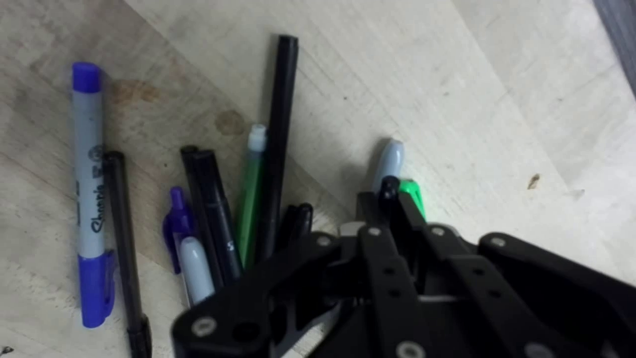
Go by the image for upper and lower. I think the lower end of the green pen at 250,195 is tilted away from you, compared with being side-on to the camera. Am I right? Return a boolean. True
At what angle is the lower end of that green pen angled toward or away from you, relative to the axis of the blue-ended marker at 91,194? 0°
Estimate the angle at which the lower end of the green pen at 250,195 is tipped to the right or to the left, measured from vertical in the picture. Left by 6°
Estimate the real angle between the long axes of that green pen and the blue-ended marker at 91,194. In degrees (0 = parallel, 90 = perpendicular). 3°
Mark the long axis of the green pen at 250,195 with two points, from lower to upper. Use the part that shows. 243,269 and 257,124
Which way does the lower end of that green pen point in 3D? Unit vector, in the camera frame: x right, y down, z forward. [-0.17, 0.88, 0.45]
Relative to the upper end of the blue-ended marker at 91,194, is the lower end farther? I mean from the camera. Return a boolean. True
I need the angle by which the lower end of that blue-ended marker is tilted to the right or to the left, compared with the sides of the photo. Right by 3°
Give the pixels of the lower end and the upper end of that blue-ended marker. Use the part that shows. 99,326 and 83,62
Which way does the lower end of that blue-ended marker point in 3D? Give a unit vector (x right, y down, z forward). [-0.22, 0.87, 0.43]
